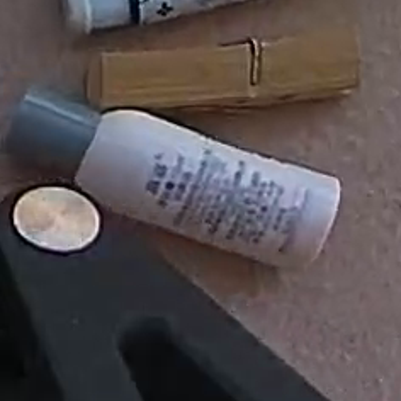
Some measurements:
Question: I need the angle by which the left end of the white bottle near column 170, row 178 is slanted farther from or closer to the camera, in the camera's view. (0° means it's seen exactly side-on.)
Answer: closer by 3 degrees

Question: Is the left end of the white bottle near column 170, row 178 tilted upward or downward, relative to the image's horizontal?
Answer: up

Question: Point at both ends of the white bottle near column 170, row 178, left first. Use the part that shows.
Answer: column 12, row 116 and column 327, row 233

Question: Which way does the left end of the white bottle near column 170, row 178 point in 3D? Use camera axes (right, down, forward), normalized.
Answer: [-0.92, -0.38, -0.09]

